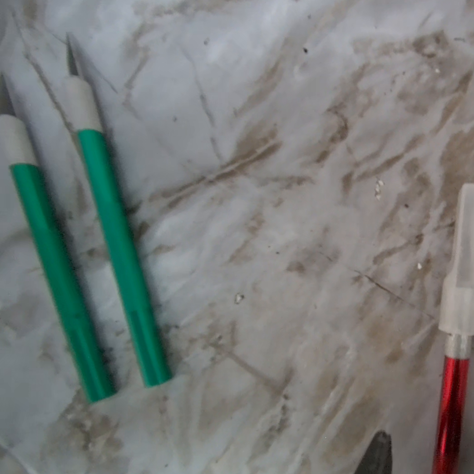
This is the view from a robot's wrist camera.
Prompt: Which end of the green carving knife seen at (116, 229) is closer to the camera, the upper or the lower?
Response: The lower end.

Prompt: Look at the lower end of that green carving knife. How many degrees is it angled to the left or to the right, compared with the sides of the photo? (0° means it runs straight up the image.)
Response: To the right by 16°.

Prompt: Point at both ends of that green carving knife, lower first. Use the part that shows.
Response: (159, 384) and (60, 34)

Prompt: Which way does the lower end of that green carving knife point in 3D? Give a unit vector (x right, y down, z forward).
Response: x=0.23, y=0.93, z=-0.30

